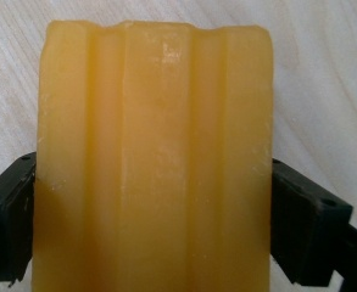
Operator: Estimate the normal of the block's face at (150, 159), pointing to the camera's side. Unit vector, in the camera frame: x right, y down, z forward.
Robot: [0.21, -0.02, -0.98]
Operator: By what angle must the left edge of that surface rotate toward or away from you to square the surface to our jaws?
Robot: Turn it 1° toward me
